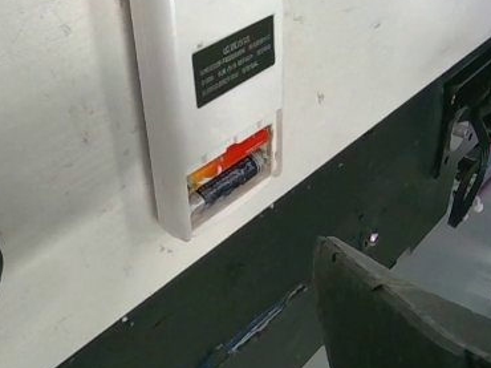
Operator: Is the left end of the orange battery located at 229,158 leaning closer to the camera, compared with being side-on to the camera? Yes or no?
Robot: Yes.
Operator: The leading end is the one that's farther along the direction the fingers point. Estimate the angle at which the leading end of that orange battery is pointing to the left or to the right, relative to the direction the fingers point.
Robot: 43 deg to the right.
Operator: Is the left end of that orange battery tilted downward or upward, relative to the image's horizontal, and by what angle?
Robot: 32 deg downward.
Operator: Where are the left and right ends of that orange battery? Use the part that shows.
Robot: 187,184 and 271,131
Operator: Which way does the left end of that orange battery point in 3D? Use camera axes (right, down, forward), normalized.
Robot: (-0.60, 0.42, -0.68)
